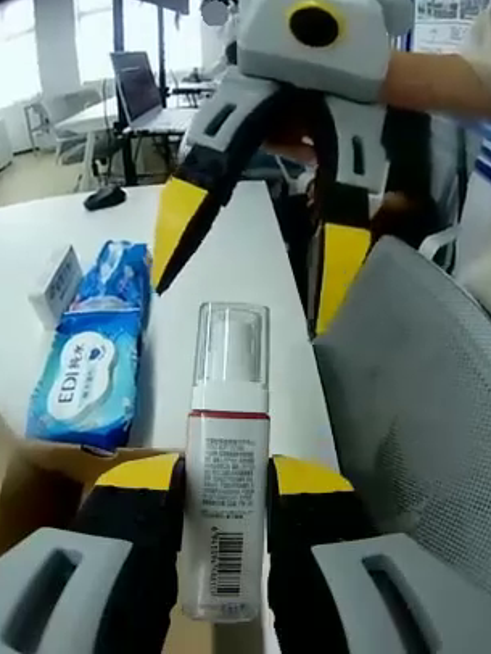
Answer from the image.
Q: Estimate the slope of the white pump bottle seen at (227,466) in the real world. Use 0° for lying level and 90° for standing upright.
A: 23°
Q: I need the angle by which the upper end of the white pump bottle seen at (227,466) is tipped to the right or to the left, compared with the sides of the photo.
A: Right by 4°
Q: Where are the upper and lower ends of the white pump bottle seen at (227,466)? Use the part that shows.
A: (237,304) and (216,623)
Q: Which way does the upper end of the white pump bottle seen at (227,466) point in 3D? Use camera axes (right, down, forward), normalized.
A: [0.04, -0.94, 0.35]
